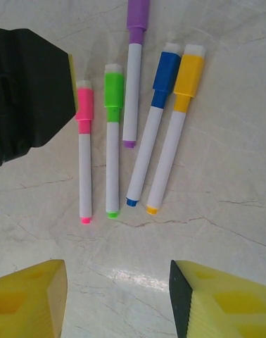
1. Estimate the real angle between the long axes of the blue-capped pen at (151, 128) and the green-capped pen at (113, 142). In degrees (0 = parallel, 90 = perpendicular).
13°
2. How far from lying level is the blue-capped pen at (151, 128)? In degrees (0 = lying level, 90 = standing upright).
3°
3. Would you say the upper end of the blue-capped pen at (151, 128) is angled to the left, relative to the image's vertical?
No
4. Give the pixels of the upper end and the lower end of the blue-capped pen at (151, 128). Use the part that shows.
(174, 43) and (130, 206)
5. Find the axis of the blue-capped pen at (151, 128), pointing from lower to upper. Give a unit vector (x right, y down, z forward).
[0.25, -0.93, -0.27]
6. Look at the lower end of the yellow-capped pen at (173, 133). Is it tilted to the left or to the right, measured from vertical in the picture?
Left
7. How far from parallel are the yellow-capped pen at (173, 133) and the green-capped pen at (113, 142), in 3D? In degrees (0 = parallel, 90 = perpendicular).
12°
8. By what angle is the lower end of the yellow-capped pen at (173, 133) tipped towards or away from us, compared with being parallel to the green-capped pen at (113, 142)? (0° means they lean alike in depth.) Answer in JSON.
{"direction": "none", "degrees": 0}
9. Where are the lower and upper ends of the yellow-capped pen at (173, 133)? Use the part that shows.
(151, 214) and (197, 45)
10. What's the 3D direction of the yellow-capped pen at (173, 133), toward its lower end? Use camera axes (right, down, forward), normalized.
[-0.23, 0.94, 0.24]
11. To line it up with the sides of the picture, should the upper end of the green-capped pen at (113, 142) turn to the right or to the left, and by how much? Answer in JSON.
{"turn": "left", "degrees": 1}
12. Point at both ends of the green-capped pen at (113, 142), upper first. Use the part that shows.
(114, 64) and (111, 217)
